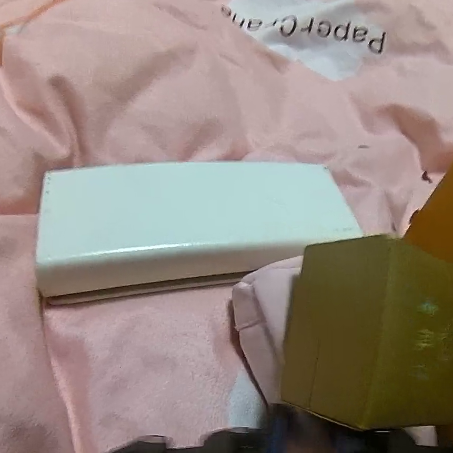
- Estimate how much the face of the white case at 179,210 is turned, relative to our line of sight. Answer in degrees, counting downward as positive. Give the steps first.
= Normal (right, down, forward): (0.19, -0.65, -0.74)
Result: -43
